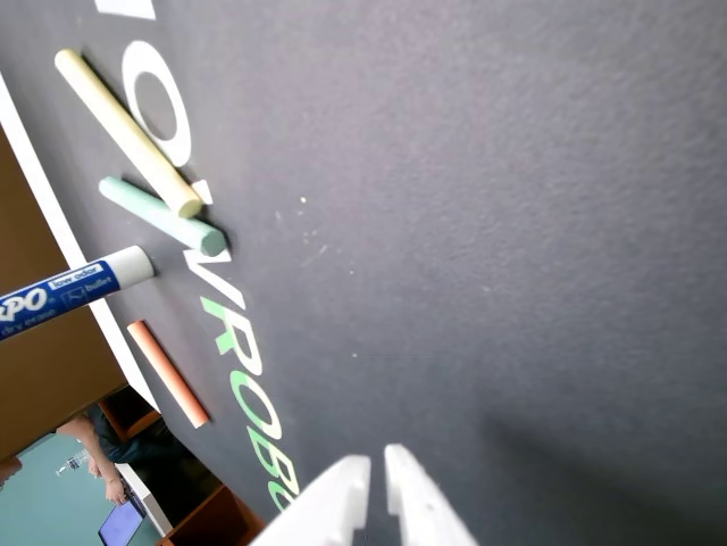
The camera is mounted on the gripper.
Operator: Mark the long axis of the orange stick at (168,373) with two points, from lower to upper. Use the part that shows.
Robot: (204,424) and (133,322)
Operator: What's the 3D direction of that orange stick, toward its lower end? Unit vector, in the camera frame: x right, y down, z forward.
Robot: [0.59, 0.81, -0.04]
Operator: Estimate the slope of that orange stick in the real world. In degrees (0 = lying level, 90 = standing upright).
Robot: 1 degree
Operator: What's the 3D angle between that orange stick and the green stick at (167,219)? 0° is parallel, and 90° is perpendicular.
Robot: 42 degrees
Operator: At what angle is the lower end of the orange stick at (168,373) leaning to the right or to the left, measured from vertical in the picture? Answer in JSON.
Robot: {"direction": "right", "degrees": 35}
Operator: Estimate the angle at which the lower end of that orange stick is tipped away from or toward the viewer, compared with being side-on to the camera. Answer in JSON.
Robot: {"direction": "toward", "degrees": 6}
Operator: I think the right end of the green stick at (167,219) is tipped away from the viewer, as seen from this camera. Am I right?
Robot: no
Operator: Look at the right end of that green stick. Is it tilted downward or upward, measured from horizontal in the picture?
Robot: down
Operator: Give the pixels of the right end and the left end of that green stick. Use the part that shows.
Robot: (225,253) and (100,181)
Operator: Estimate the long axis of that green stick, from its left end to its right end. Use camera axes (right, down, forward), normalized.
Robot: [0.75, 0.35, -0.55]
